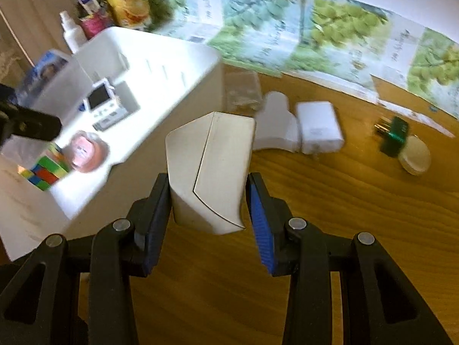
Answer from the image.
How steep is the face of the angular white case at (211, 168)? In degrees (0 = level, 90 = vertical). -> 16 degrees
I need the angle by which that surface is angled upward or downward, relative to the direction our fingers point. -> 39 degrees upward
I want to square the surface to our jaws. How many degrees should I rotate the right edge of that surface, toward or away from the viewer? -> Turn it 4 degrees away from the viewer
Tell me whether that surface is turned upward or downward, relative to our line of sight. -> Upward
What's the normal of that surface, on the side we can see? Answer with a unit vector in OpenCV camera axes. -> x=0.02, y=-0.18, z=-0.98
